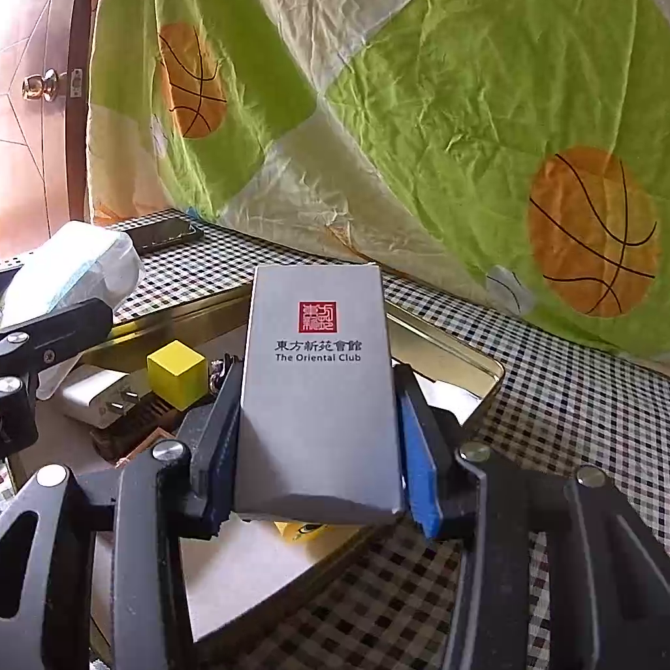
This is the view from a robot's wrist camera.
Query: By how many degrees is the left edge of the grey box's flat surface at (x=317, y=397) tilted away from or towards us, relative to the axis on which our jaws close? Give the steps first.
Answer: Normal (right, down, forward): (0.00, -0.49, -0.87)
Line between the fingertips: (1.00, 0.00, 0.04)
Result: 2 degrees away from us
